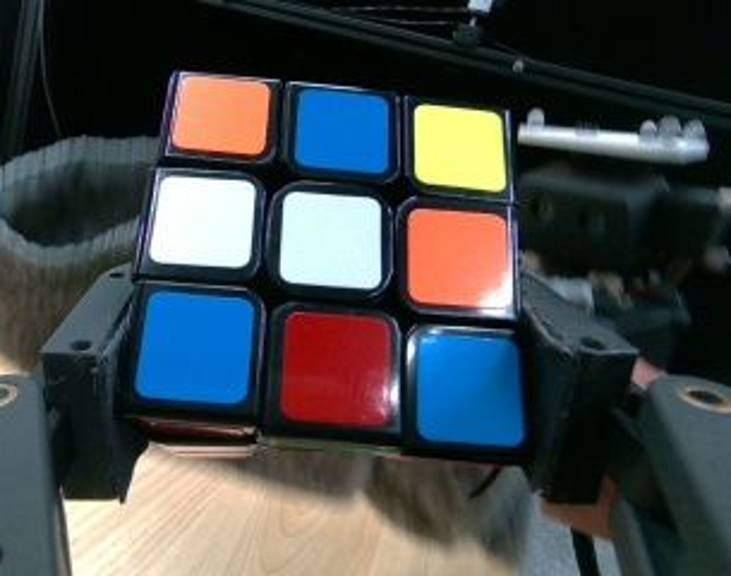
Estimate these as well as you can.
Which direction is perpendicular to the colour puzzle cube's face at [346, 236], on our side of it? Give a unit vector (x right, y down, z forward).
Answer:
[0.18, -0.29, -0.94]
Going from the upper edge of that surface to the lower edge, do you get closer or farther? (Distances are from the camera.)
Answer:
closer
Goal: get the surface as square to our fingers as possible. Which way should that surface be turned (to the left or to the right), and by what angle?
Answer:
turn it 1° right
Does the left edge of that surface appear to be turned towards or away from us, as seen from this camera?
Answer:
towards
